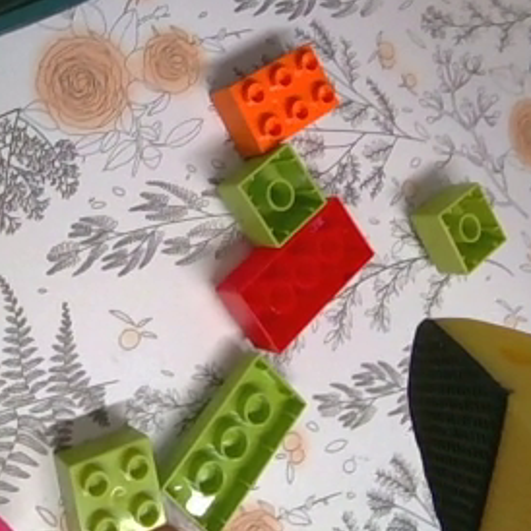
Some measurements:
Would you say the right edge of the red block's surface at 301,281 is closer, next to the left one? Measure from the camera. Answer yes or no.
no
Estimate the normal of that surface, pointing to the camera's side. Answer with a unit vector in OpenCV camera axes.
(0.50, -0.04, -0.86)
